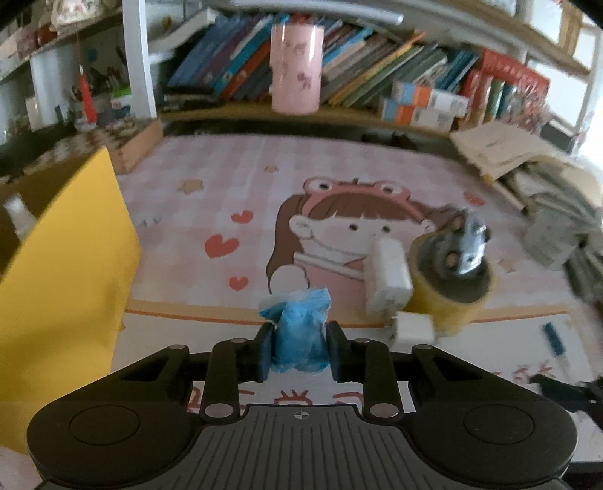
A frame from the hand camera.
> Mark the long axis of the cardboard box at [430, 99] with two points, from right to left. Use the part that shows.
[467, 109] and [392, 91]
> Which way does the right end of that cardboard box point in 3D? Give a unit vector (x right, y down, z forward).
[1.00, 0.02, 0.04]
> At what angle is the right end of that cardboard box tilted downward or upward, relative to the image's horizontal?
Down by 13°
